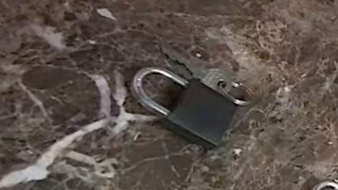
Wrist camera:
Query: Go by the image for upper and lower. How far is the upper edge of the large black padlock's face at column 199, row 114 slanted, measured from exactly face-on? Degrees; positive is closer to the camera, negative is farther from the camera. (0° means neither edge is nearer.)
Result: -24
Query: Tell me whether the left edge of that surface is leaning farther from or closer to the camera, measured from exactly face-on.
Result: closer to the camera
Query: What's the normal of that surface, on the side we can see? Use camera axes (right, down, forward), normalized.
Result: [0.38, -0.39, -0.84]
